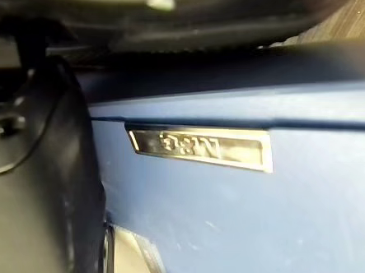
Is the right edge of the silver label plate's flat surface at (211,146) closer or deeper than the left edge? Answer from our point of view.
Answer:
closer
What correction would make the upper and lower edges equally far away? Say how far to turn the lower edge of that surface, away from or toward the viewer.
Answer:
turn it toward the viewer by 38 degrees
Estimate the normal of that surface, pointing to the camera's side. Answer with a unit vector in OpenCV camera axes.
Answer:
(-0.27, 0.58, -0.77)
